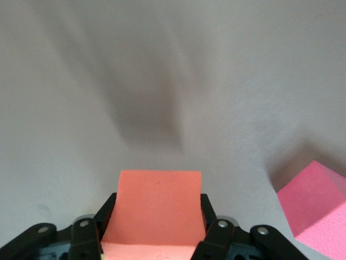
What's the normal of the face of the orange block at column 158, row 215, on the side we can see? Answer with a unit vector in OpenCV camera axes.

[0.05, -0.85, -0.53]

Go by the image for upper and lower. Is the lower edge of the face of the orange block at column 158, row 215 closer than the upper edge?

yep

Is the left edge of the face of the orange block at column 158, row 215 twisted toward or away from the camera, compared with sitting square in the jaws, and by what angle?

toward by 4 degrees

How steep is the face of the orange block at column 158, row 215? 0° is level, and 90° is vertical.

86 degrees

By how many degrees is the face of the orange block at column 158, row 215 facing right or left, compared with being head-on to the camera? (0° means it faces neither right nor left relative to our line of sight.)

right by 1 degree

